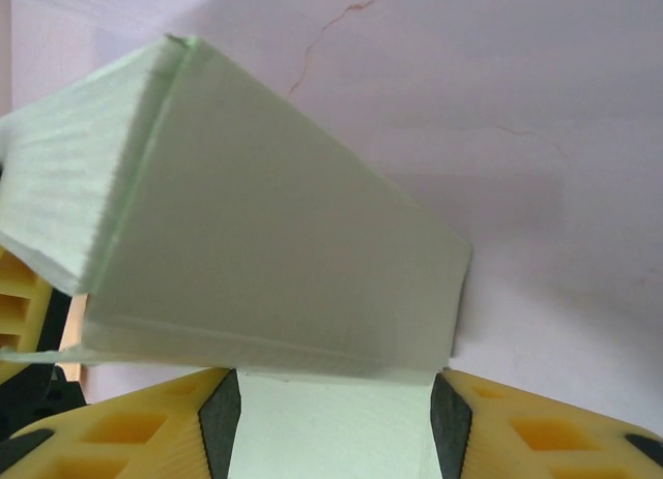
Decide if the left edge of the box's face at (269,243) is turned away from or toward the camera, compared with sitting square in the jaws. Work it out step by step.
Normal (right, down, forward): x=0.70, y=0.16, z=-0.69
Line between the fingertips: x=1.00, y=0.01, z=0.00
Result: Toward.
